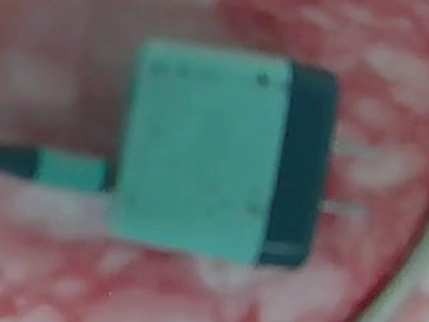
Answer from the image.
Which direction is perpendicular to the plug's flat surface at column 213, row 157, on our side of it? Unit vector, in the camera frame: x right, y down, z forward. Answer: x=0.10, y=0.04, z=-0.99
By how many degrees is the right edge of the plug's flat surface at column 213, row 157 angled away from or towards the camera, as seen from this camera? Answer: 6 deg away
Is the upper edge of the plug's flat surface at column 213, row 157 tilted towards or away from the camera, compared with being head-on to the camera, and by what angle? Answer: 2 deg towards
